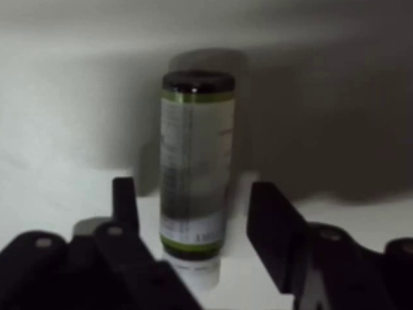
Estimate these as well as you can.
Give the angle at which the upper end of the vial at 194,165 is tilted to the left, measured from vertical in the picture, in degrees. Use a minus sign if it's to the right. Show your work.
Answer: Ends: upper 199,70; lower 190,261
Result: -2
